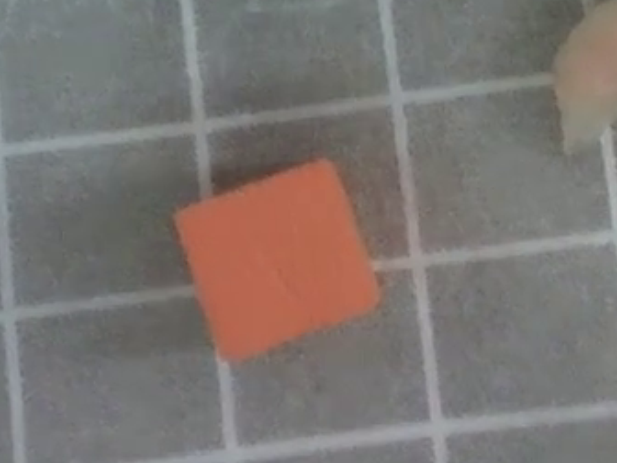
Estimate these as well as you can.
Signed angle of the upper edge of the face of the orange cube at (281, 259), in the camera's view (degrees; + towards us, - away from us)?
3
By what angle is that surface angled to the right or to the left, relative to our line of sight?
6° left.
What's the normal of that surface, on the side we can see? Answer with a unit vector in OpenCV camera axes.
[-0.09, 0.04, -0.99]
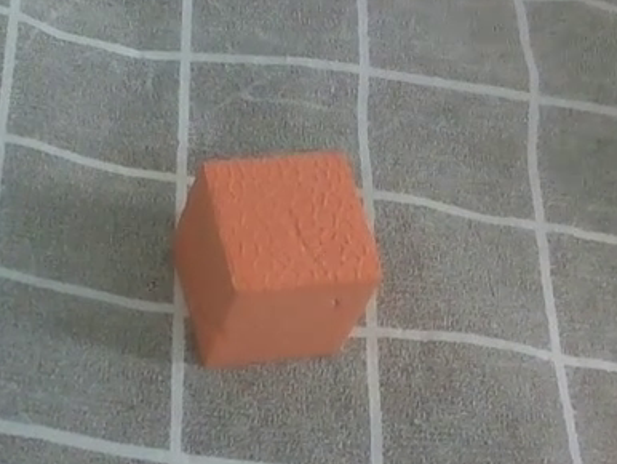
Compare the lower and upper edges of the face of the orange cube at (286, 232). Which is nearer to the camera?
Lower.
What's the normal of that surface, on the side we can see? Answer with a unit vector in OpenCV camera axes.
[0.29, -0.54, -0.79]
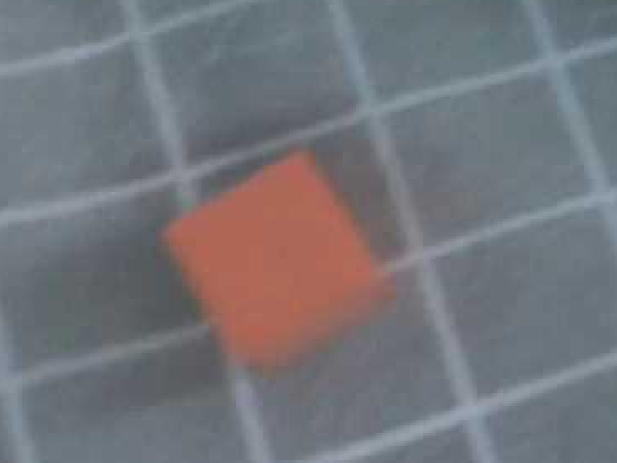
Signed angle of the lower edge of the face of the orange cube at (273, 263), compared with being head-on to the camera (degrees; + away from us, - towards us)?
-9
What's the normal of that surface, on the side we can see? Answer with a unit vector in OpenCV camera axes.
[-0.13, -0.18, -0.97]
